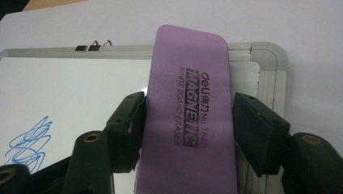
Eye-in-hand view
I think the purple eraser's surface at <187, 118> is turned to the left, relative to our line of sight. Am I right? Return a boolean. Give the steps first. Normal (right, down, forward): [0.07, -0.39, -0.92]
Result: False
